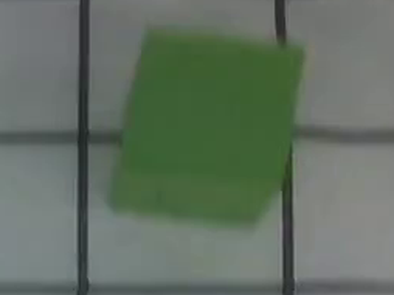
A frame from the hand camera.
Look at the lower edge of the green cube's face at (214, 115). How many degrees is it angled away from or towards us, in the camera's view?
25 degrees towards us.
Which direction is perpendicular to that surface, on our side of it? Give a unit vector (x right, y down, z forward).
[0.12, -0.40, -0.91]
